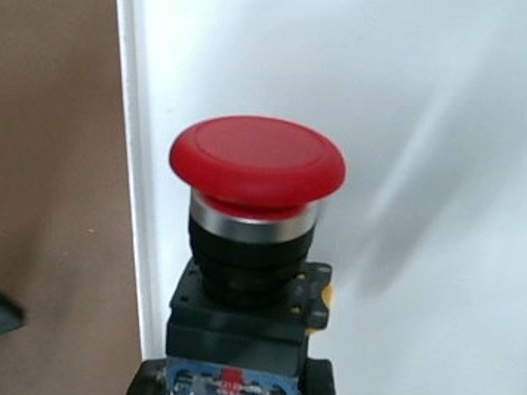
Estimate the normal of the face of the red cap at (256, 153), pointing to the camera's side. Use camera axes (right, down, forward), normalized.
(0.05, -0.85, -0.53)
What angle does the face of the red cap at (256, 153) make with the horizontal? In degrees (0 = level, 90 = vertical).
83 deg
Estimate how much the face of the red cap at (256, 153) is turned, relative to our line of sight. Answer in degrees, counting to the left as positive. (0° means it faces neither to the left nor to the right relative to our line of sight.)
-6
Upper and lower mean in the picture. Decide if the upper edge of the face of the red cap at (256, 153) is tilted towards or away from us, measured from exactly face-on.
away from us
